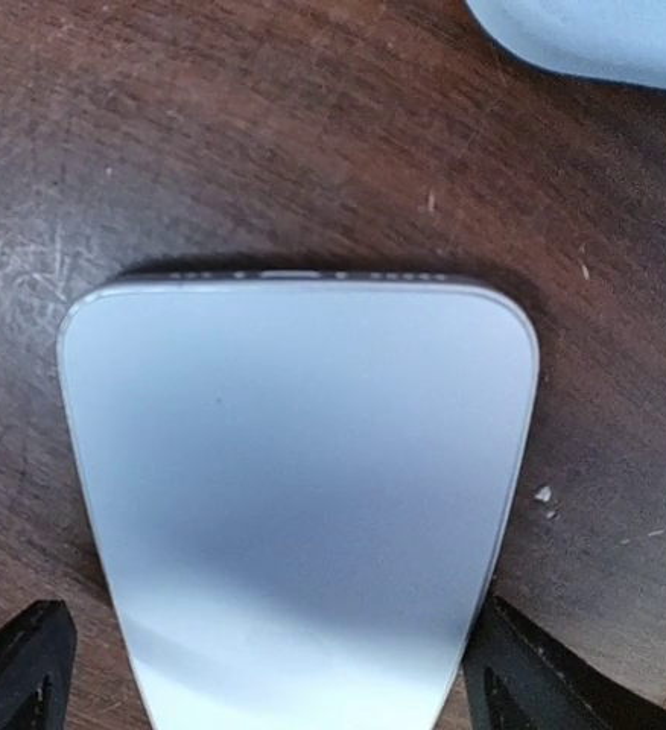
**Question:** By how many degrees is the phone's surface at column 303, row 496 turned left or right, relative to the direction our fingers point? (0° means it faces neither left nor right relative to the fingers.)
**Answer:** Left by 6 degrees.

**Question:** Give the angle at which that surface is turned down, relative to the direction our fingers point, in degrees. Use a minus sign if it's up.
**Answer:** -4

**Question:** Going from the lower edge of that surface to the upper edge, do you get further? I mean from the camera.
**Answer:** No.

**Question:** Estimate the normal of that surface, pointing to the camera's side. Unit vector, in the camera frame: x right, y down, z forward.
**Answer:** [0.03, 0.35, -0.94]

